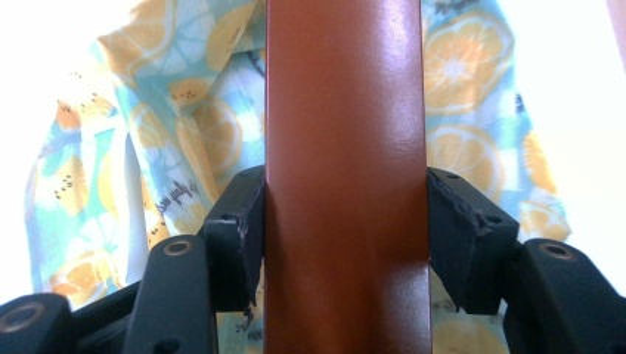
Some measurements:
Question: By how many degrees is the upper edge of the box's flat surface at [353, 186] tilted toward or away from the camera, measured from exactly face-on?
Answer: away by 3°

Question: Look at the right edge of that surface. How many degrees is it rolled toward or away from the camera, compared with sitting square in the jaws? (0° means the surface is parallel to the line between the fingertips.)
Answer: away by 3°

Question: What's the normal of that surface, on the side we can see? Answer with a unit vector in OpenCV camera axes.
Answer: x=0.05, y=-0.09, z=-0.99

